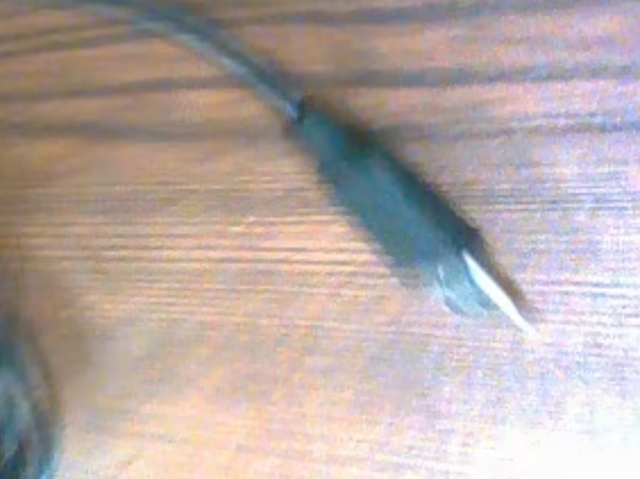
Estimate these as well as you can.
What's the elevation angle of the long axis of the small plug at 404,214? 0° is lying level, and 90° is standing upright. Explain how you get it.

Ends: lower 524,338; upper 300,107
Axis, upper to lower (right, down, forward): (0.61, 0.72, 0.32)
Up: (0.00, 0.40, -0.92)
Result: 0 degrees.

